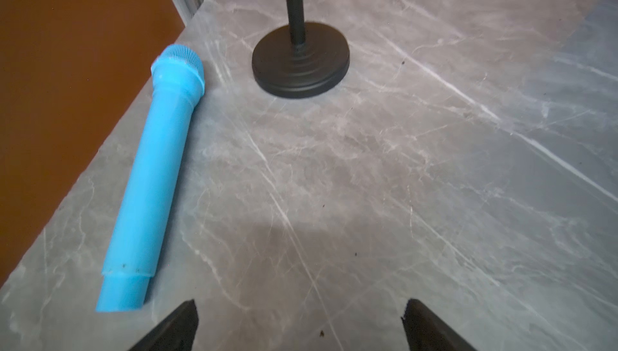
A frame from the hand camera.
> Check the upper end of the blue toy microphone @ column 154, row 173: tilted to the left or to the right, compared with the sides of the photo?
Right
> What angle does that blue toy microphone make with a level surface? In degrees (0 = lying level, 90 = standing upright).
5°
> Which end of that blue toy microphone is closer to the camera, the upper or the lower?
Lower
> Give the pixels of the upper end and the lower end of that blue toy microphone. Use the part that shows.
column 187, row 47 and column 117, row 311
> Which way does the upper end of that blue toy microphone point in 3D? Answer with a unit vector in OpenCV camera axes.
x=-0.03, y=-0.89, z=0.45
